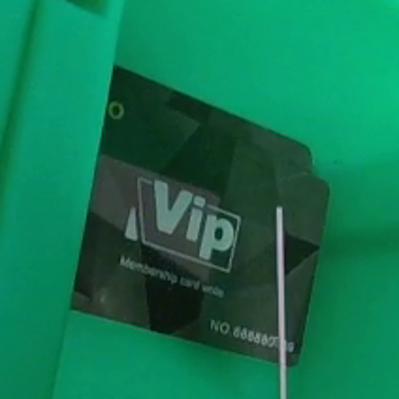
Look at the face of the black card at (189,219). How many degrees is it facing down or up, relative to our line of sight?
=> up by 8°
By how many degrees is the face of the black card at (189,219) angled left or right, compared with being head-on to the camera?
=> right by 29°
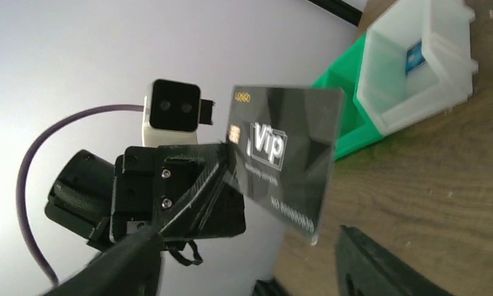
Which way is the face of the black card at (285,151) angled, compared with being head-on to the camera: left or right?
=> left
